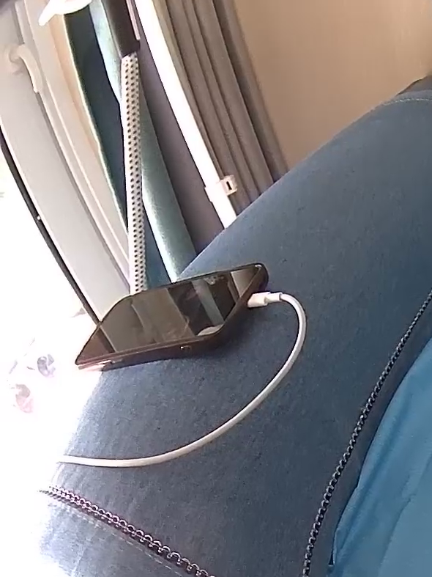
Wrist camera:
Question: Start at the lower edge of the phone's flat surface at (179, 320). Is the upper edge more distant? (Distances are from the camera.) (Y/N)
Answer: Y

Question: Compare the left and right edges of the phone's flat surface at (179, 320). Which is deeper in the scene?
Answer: Left.

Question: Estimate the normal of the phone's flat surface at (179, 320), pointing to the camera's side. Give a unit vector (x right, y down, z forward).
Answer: x=-0.46, y=-0.78, z=-0.42

